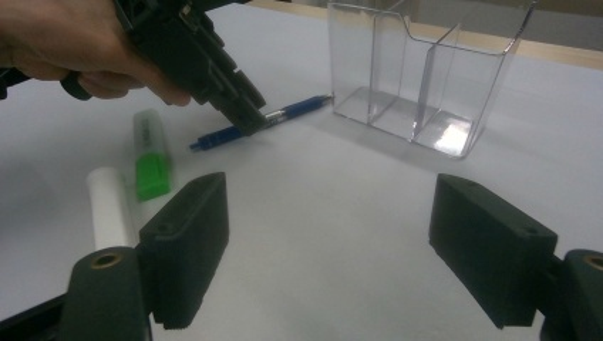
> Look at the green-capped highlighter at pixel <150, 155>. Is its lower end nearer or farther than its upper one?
nearer
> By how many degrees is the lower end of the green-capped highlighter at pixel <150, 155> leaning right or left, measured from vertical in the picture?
right by 7 degrees
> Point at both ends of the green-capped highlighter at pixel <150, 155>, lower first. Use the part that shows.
<155, 198> and <145, 110>
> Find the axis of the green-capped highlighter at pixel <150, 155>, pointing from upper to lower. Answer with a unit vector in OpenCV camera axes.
(0.40, 0.64, -0.66)
